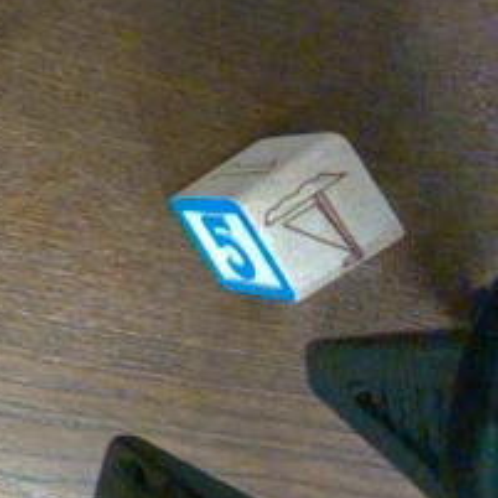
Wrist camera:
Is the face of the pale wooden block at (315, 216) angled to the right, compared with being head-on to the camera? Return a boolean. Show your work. Normal (right, down, forward): x=0.54, y=0.07, z=-0.84
Result: True
